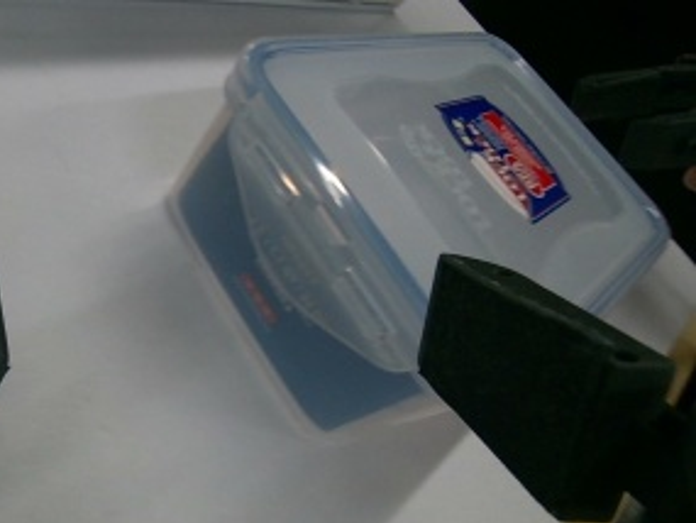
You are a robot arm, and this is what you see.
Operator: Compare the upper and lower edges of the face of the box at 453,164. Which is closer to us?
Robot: the lower edge
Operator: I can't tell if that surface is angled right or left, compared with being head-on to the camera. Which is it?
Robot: right
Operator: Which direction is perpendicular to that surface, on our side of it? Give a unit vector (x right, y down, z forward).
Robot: x=0.62, y=-0.48, z=-0.62
